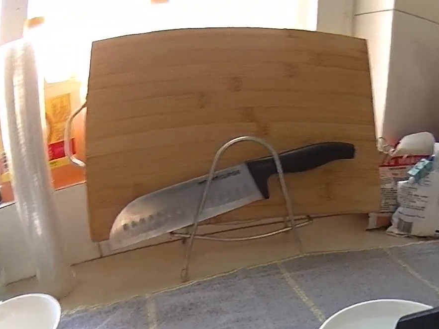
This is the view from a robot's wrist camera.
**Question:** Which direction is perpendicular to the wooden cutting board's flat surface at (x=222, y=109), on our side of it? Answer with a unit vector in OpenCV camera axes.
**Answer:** (0.11, -0.17, -0.98)

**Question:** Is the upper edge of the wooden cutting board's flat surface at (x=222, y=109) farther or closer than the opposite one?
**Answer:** farther

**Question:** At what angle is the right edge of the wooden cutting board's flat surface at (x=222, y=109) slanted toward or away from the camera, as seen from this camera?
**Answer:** 7 degrees away

